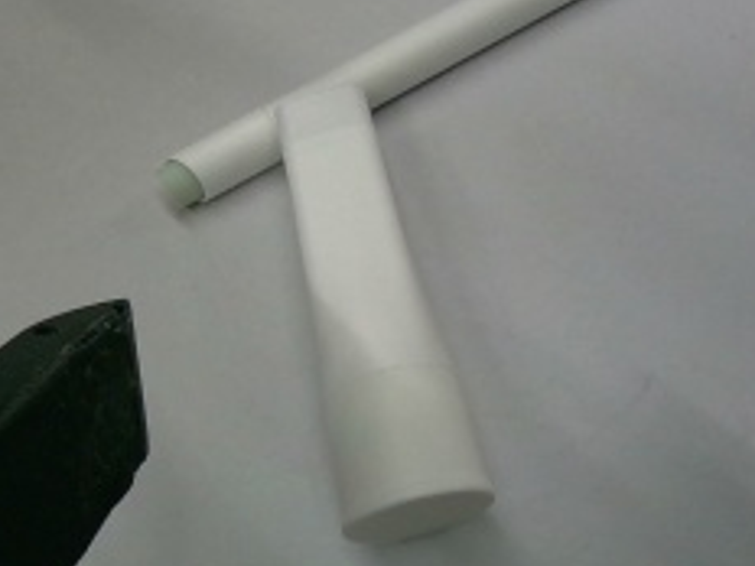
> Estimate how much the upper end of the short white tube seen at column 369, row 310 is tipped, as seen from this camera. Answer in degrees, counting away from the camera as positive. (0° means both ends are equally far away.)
33
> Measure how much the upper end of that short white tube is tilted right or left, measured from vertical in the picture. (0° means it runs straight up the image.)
13 deg left
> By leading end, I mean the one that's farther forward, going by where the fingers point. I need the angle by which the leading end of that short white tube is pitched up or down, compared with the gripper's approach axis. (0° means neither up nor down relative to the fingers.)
40 deg up
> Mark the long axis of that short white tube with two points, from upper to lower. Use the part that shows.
column 319, row 90 and column 421, row 534
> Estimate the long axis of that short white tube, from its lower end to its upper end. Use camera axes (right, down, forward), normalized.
(-0.20, -0.83, 0.52)
